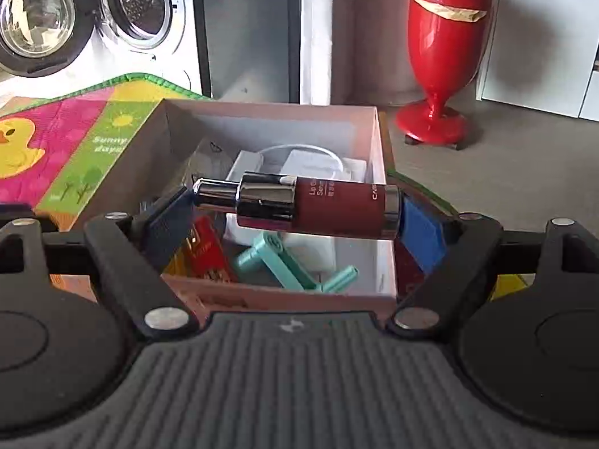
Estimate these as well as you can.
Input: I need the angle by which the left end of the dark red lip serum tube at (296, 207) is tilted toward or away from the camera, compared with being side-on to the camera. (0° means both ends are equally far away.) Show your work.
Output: Ends: left (192, 191); right (400, 217)
Axis, right to left (right, down, forward): [-0.99, -0.13, 0.09]
Result: Away from the camera by 6°
